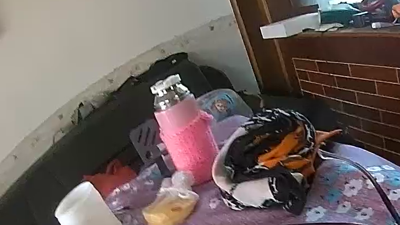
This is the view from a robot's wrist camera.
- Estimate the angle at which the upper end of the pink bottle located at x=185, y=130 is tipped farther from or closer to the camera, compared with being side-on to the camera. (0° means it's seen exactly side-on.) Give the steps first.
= Ends: upper x=163, y=78; lower x=208, y=181
Axis, lower to upper (right, down, forward): x=-0.41, y=-0.91, z=-0.04
Result: closer by 4°
